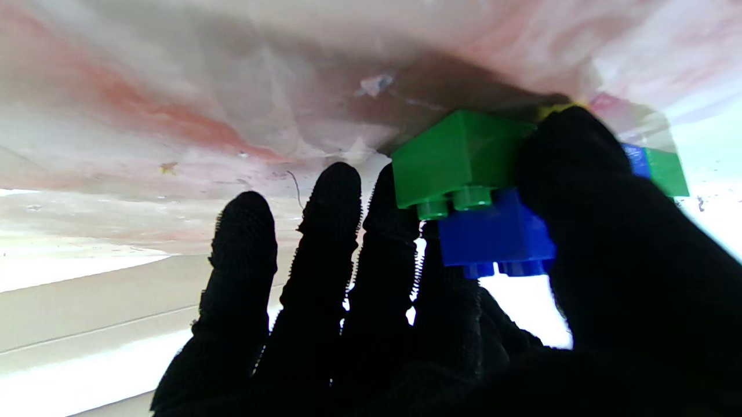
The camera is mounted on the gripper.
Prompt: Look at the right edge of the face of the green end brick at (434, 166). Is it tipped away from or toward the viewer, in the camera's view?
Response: Toward

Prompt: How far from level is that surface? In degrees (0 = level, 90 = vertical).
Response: 86 deg

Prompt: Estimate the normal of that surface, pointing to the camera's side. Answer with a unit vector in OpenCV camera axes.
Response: (-0.85, 0.04, -0.52)

